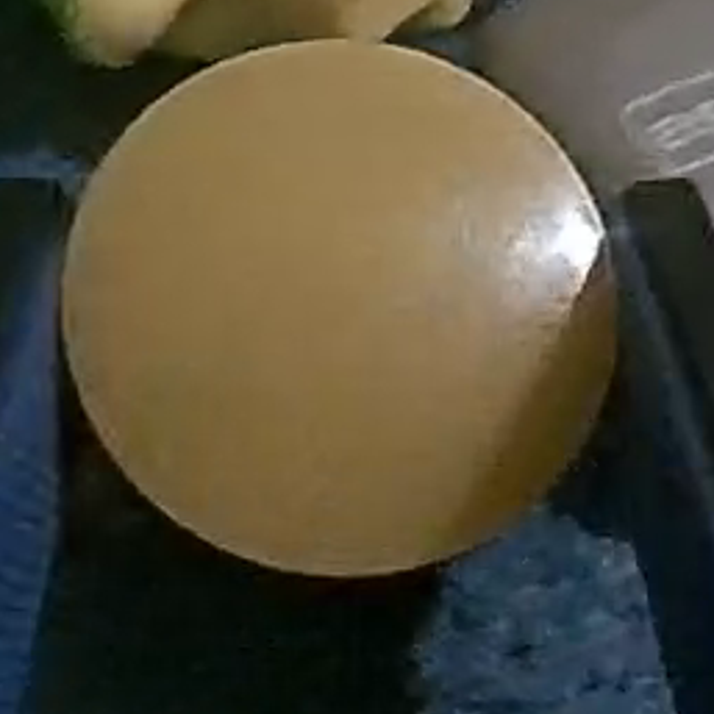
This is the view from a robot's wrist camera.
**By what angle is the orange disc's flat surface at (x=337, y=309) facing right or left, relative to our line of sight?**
8 degrees right

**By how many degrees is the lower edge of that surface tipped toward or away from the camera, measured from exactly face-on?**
17 degrees toward the camera

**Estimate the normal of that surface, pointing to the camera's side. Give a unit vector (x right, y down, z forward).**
x=0.14, y=-0.26, z=-0.95

